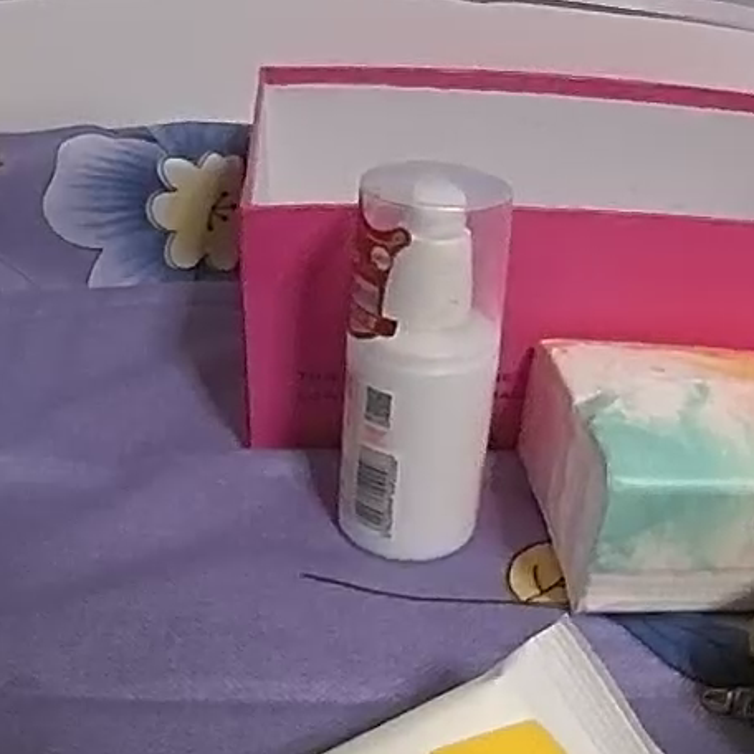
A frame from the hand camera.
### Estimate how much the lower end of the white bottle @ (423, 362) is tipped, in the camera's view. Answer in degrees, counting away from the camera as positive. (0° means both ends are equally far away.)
24

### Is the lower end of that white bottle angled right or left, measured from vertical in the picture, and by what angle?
6° left

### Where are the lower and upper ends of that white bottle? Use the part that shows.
(404, 561) and (442, 164)

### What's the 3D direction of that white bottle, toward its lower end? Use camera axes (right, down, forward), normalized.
(-0.07, 0.91, 0.41)

